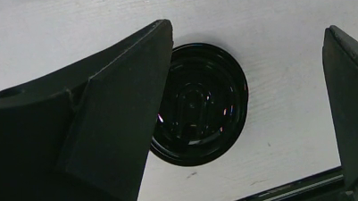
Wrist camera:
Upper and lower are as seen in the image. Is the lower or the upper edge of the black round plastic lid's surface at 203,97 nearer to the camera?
The upper edge.
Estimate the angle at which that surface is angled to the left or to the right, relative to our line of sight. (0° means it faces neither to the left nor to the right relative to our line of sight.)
0°.
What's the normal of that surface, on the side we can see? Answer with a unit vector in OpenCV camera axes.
x=-0.07, y=0.20, z=-0.98
